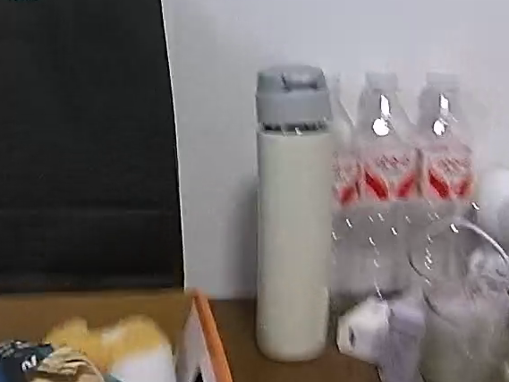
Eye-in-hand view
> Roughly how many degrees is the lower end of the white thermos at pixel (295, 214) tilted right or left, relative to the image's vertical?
0 deg
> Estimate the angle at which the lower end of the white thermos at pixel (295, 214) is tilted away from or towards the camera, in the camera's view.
16 deg away
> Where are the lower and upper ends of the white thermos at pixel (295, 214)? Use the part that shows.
(289, 362) and (290, 66)
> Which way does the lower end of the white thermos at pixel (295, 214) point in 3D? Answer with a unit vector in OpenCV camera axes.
x=0.02, y=0.97, z=0.23
